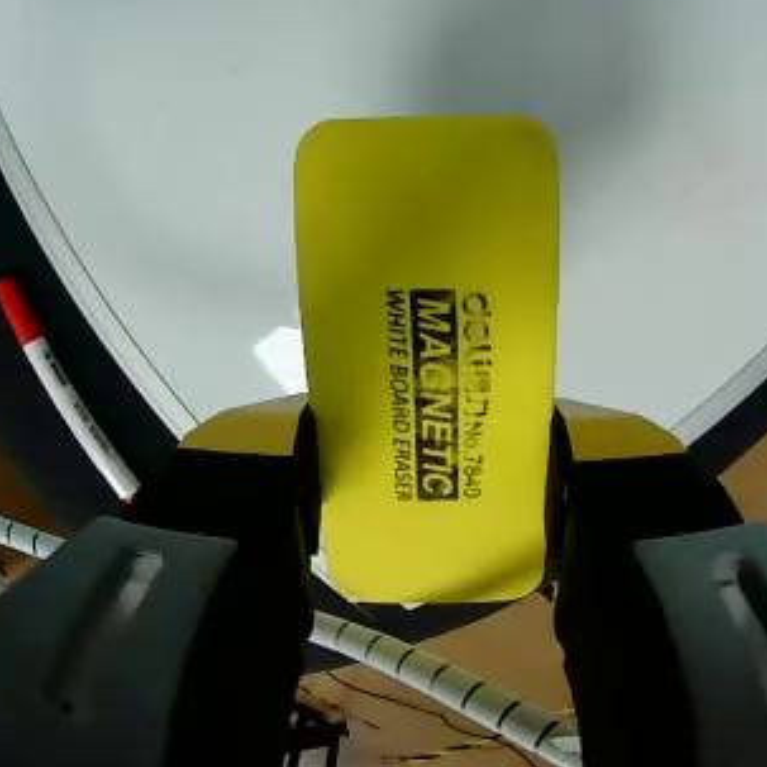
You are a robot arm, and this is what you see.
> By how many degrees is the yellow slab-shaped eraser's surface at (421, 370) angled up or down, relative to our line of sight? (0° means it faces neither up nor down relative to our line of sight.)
Down by 18°.
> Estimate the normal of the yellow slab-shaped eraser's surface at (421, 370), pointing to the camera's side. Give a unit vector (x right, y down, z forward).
x=-0.07, y=0.33, z=-0.94
